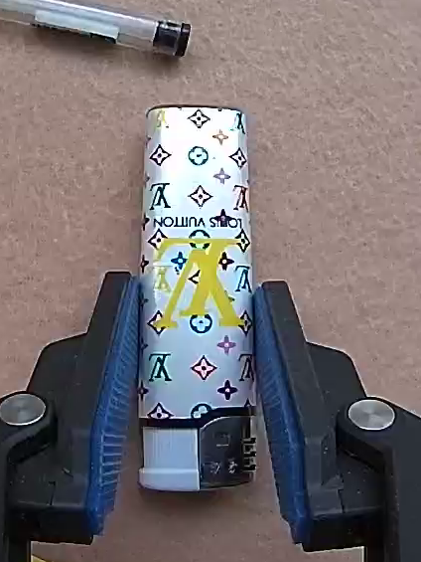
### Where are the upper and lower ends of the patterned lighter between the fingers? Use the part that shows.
(197, 106) and (194, 490)

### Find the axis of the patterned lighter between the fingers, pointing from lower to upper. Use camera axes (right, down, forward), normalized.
[0.00, -0.99, 0.16]

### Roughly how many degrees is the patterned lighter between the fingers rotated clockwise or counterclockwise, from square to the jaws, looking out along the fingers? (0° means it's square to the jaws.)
0 deg

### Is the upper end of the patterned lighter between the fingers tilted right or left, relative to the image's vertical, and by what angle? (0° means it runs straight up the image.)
0 deg

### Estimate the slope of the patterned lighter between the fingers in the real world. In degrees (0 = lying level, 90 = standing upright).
0 deg

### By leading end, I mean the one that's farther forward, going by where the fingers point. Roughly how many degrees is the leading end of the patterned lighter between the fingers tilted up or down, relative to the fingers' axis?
up by 51 deg

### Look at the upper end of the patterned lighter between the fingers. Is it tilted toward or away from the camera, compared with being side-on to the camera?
away from the camera

